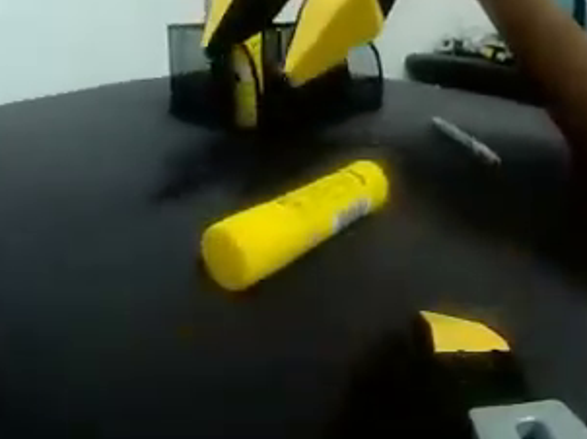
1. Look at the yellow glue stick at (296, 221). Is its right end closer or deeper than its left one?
Deeper.
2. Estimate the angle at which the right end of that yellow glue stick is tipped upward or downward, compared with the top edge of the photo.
Upward by 29°.
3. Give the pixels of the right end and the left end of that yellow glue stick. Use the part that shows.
(383, 170) and (206, 268)
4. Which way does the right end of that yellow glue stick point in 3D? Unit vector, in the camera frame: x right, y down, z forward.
(0.65, -0.35, 0.68)
